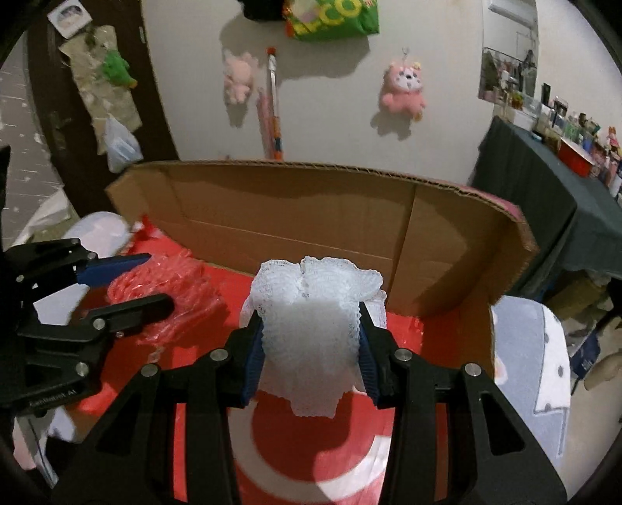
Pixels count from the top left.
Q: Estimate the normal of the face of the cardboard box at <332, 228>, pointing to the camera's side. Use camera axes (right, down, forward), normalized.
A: x=-0.33, y=0.69, z=-0.64
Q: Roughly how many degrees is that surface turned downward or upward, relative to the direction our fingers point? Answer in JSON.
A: {"direction": "down", "degrees": 32}
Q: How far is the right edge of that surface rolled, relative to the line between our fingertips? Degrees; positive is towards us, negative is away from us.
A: 20
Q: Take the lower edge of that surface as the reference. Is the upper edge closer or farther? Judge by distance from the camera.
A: closer
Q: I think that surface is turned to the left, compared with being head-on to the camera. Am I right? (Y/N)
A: Y
